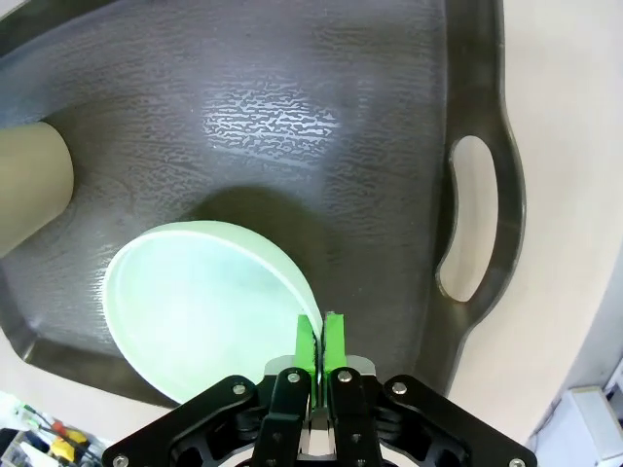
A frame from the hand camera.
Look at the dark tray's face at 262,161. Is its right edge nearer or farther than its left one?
nearer
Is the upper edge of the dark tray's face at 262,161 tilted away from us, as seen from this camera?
no
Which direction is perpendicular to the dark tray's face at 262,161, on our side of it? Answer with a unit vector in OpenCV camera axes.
(-0.11, 0.42, -0.90)
